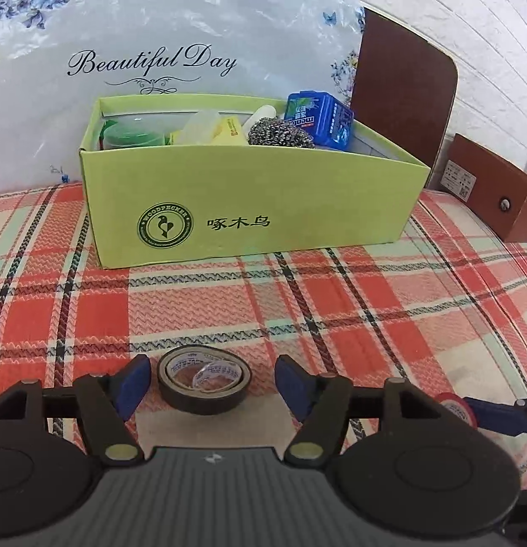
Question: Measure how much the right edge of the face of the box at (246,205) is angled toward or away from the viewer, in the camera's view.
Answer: away from the viewer by 23°

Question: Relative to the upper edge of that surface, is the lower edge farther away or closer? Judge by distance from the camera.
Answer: farther away

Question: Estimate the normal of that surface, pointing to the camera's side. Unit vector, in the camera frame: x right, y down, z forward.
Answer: [0.36, 0.70, -0.62]

